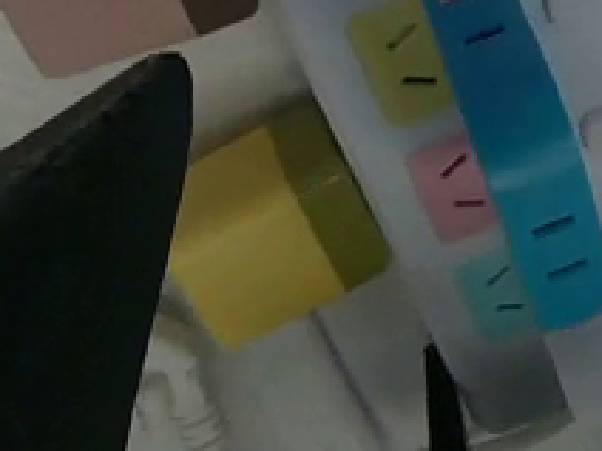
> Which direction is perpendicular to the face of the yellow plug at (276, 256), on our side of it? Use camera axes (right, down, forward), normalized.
x=0.14, y=0.70, z=-0.70
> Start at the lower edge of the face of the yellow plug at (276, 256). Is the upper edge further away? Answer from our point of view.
no
